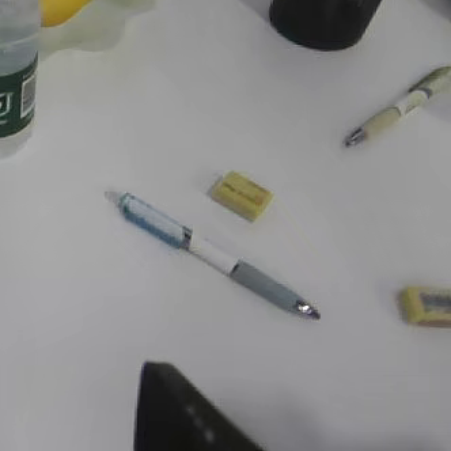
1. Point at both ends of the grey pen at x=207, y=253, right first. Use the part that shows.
x=319, y=318 and x=106, y=194
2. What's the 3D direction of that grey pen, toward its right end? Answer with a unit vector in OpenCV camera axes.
x=0.85, y=0.51, z=-0.11
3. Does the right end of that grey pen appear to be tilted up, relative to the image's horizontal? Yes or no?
No
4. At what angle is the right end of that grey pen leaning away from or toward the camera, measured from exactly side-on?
6 degrees toward
